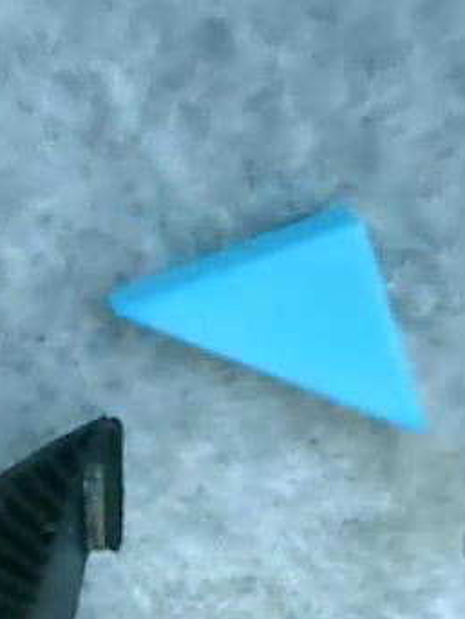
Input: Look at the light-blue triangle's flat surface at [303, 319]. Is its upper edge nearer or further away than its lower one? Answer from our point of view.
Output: nearer
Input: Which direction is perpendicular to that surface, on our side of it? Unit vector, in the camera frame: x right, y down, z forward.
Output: [0.01, 0.41, -0.91]
